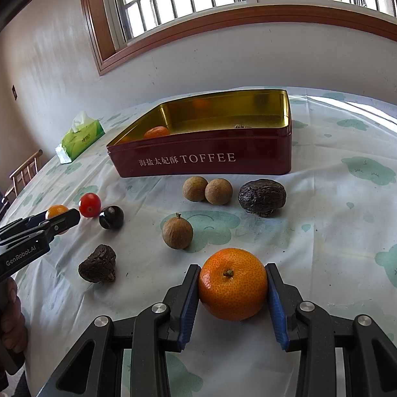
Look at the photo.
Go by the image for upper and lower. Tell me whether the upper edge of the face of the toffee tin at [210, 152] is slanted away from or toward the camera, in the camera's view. toward
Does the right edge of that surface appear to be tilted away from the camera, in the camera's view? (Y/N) N
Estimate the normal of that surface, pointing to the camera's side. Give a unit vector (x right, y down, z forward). [-0.32, 0.66, -0.67]
